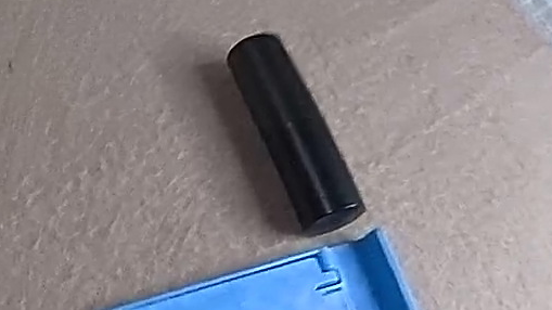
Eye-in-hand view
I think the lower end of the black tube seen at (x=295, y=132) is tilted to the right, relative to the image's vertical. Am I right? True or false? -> True.
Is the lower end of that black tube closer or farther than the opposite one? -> Closer.
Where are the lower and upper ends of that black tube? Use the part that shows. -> (x=335, y=230) and (x=249, y=36)
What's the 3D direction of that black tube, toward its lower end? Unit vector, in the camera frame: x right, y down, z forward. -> x=0.35, y=0.87, z=-0.35
